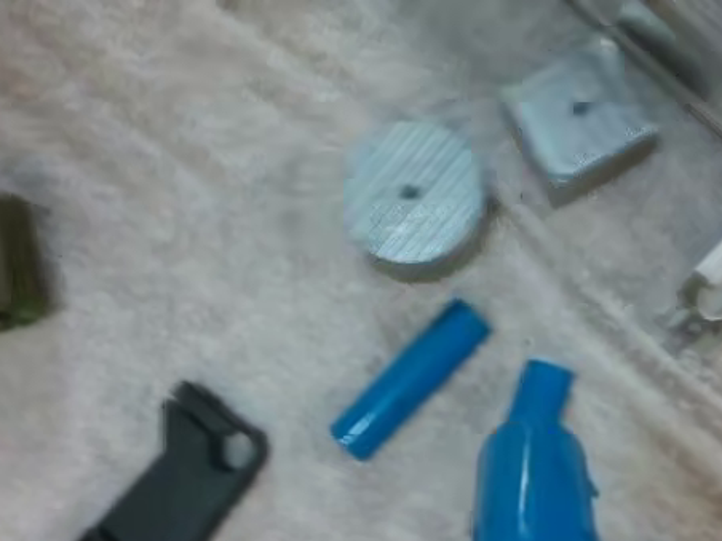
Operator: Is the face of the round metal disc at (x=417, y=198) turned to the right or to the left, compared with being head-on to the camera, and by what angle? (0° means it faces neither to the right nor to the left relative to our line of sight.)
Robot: to the left by 9 deg
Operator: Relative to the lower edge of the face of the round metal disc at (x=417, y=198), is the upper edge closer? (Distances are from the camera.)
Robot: no
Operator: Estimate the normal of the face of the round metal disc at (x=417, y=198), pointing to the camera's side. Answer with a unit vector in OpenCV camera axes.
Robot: x=-0.21, y=-0.26, z=-0.94
